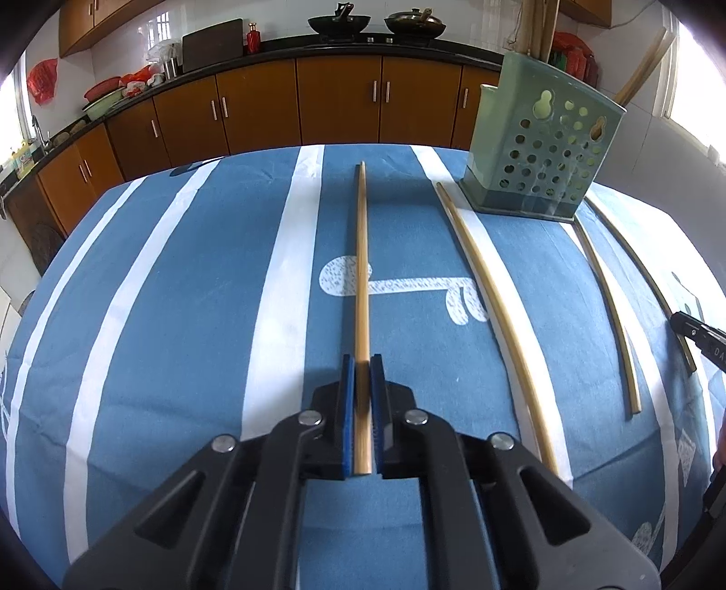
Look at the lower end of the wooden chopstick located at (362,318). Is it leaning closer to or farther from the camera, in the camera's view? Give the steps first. Ends: lower (362,474); upper (361,161)
Axis, upper to lower (right, down, forward): (0.00, 0.77, -0.64)
Result: closer
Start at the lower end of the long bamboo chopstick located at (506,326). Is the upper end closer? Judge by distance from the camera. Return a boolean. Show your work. Ends: upper (435,184); lower (550,475)
Axis, lower to upper (right, down, forward): (-0.10, -0.78, 0.62)
Result: false
